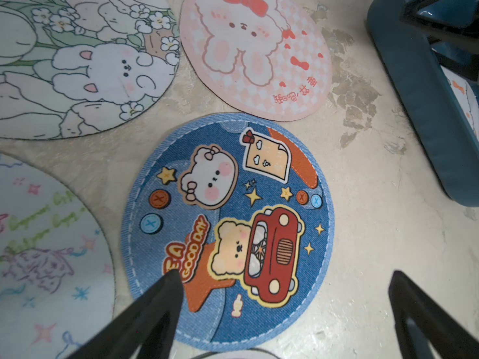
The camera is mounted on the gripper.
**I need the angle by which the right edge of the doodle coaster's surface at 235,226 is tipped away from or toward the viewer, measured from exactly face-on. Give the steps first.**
Normal (right, down, forward): (0.21, -0.19, -0.96)
Result: 11° away

